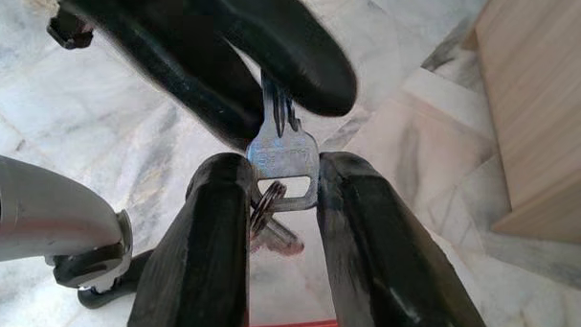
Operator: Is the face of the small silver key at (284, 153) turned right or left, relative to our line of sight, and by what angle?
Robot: Right by 8°.
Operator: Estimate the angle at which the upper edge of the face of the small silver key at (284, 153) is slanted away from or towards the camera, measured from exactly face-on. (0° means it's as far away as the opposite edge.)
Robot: Away from the camera by 15°.
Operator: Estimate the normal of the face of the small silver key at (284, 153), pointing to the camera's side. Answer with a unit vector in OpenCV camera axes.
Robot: [0.15, -0.24, -0.96]
